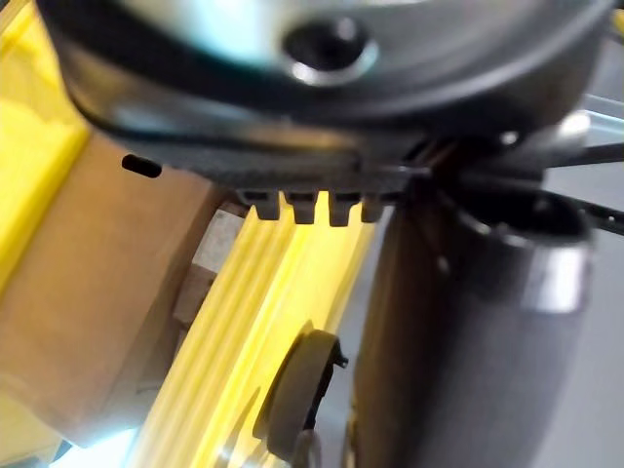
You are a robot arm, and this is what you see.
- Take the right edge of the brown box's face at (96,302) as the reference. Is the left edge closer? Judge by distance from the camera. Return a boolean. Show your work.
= Normal (right, down, forward): x=-0.24, y=-0.22, z=-0.95
Result: false
